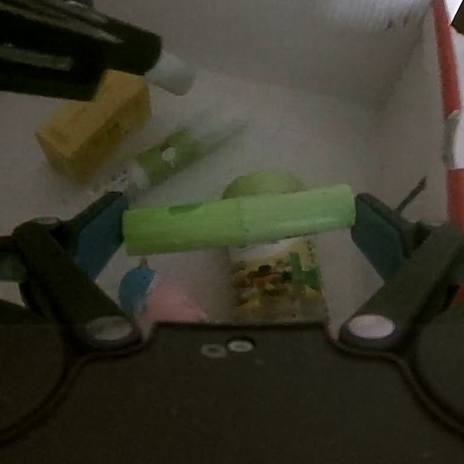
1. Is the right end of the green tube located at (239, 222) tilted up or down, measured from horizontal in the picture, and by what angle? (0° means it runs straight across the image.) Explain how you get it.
Ends: right (355, 204); left (123, 233)
Result: 7° up
